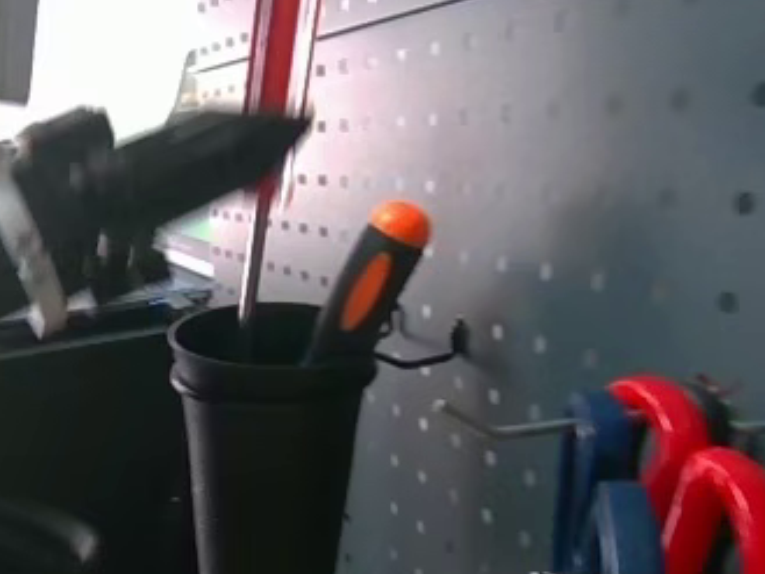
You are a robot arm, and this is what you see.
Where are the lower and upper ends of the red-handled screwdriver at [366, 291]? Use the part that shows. [322, 372] and [413, 204]
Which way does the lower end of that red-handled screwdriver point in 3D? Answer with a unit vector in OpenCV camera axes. (-0.47, 0.88, 0.05)
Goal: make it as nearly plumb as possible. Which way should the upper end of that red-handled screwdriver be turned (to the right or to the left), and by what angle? turn it to the left by 31 degrees
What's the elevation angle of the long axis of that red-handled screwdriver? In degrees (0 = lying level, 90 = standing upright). 58 degrees
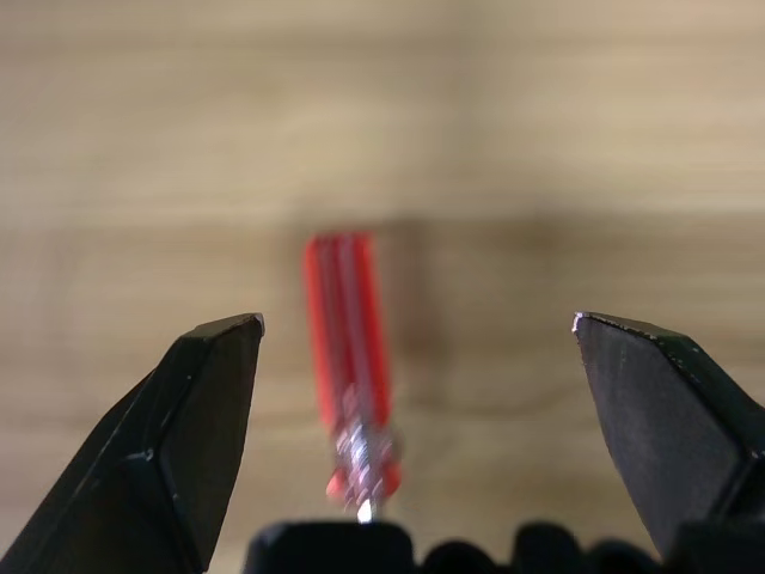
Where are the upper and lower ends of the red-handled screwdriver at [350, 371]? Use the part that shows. [332, 233] and [370, 521]
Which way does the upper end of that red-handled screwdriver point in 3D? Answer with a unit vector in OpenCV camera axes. (-0.15, -0.96, 0.24)
